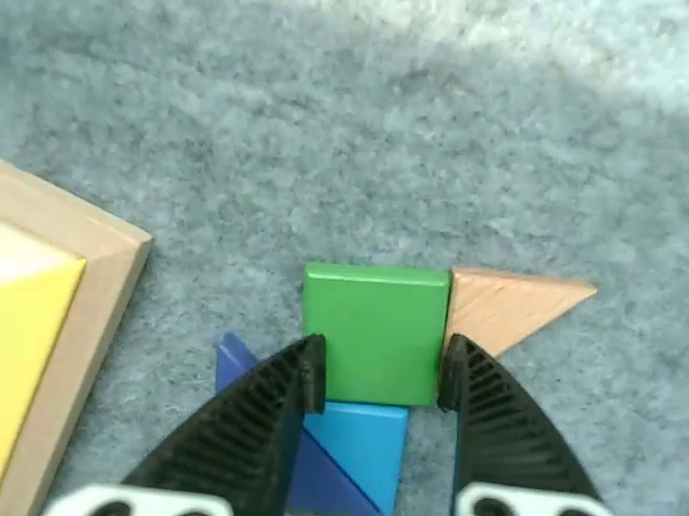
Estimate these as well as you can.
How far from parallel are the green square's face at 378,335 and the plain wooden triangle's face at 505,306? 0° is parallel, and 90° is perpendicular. 4 degrees
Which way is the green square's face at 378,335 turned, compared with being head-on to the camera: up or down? Down
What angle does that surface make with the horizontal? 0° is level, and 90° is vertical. 2 degrees
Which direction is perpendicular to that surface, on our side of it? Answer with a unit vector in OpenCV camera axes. (-0.05, 0.28, -0.96)
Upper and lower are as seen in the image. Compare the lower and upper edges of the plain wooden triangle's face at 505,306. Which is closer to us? The upper edge
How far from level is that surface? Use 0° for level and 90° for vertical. 5 degrees
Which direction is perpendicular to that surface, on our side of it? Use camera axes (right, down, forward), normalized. (-0.09, 0.33, -0.94)
